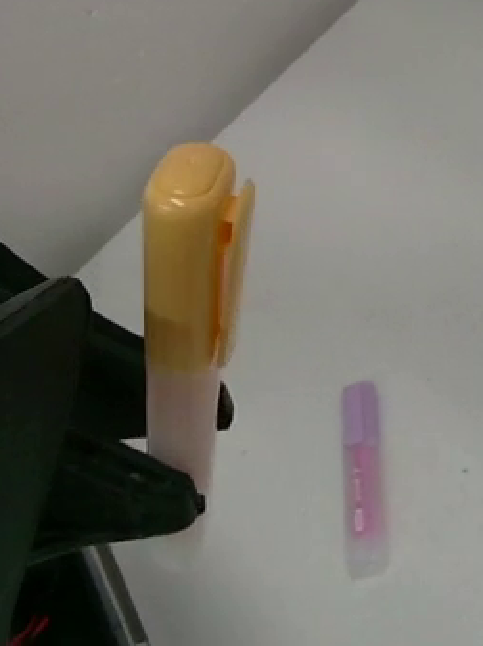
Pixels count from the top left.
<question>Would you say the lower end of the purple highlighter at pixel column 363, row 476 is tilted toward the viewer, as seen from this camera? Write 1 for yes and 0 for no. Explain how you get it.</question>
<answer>Ends: lower column 367, row 577; upper column 360, row 382
Axis, upper to lower (right, down, forward): [-0.07, 0.83, -0.55]
Result: 1</answer>
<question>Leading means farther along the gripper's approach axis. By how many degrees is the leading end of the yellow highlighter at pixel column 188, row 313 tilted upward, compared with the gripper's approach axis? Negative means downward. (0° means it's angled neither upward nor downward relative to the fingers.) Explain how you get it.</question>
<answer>Ends: upper column 196, row 143; lower column 180, row 494
Axis, lower to upper (right, down, forward): [0.07, -0.76, -0.65]
Fingers: [0.06, -0.86, 0.50]
Result: 70</answer>
